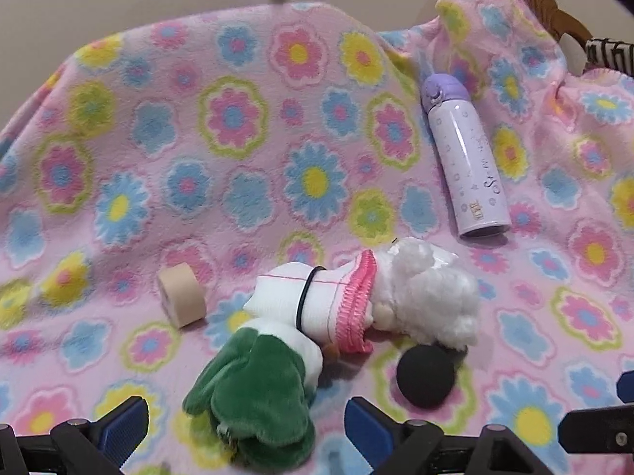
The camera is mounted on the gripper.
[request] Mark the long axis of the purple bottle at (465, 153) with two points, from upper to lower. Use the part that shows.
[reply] (435, 73) and (486, 236)
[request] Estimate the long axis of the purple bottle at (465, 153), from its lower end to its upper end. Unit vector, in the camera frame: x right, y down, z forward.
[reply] (-0.12, -0.96, 0.25)
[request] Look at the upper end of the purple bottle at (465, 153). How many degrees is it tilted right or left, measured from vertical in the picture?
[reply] 17 degrees left
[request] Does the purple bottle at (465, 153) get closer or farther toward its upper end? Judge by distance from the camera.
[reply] farther
